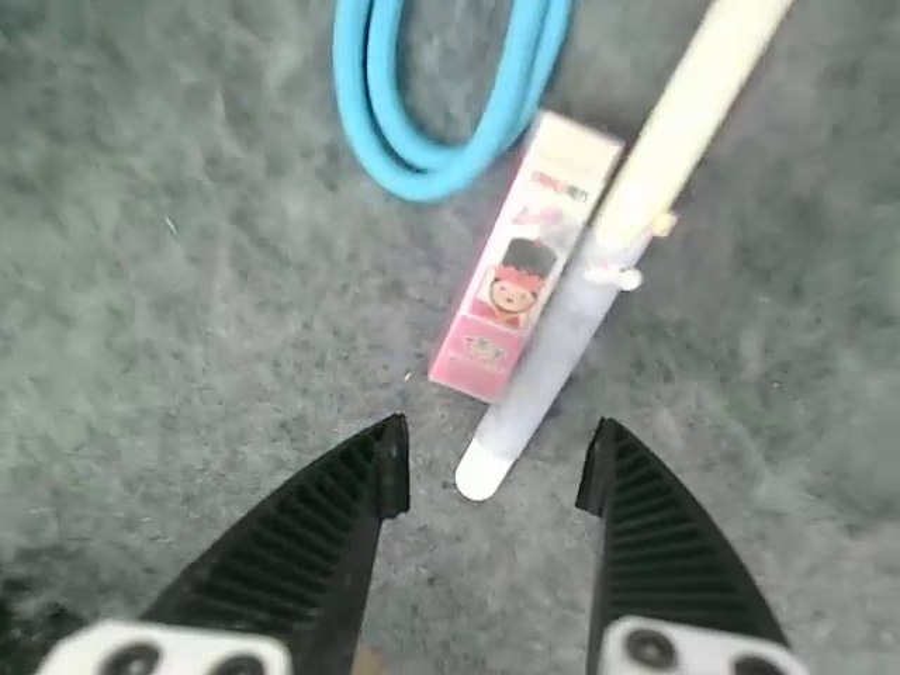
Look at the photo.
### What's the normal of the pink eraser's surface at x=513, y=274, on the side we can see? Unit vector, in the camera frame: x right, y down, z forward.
(-0.03, 0.37, -0.93)

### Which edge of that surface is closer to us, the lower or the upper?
the upper edge

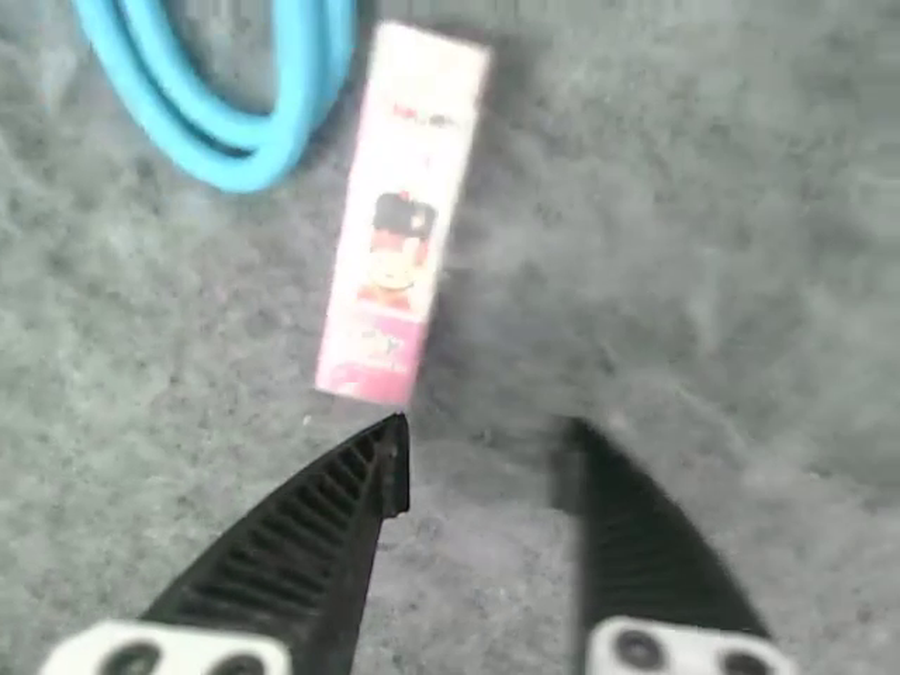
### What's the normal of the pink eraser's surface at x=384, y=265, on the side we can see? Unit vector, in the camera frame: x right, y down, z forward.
(0.00, 0.34, -0.94)

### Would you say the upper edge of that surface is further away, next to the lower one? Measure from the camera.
no

